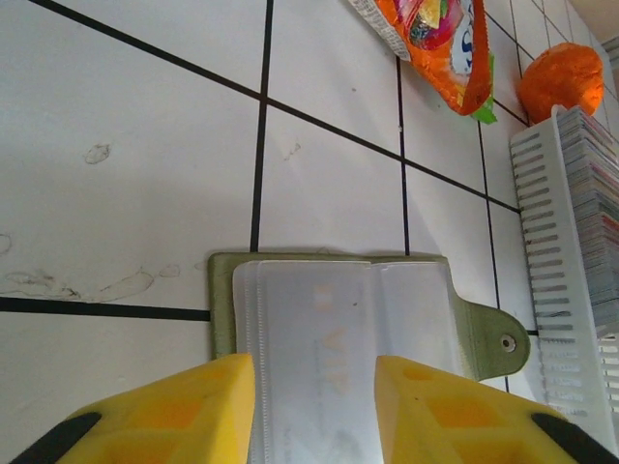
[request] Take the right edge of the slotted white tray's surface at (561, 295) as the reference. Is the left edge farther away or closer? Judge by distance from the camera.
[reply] Farther away
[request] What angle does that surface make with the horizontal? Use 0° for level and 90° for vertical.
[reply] 74 degrees
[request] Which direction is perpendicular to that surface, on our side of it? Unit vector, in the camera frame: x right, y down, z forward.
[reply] (-0.93, -0.08, -0.36)
